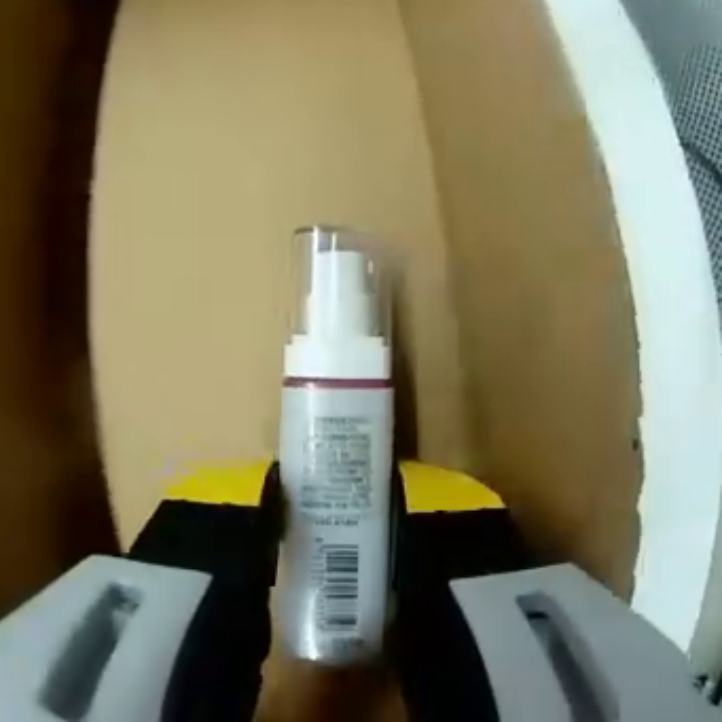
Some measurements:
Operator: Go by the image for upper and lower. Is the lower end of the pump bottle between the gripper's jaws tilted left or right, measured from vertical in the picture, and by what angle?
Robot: left by 1 degree
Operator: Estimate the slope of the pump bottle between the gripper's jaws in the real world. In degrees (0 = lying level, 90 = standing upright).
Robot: 15 degrees
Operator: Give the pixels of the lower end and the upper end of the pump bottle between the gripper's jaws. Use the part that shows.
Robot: (332, 666) and (341, 227)
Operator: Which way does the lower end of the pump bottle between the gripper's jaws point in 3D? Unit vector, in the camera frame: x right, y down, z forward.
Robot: [0.00, 0.97, -0.22]
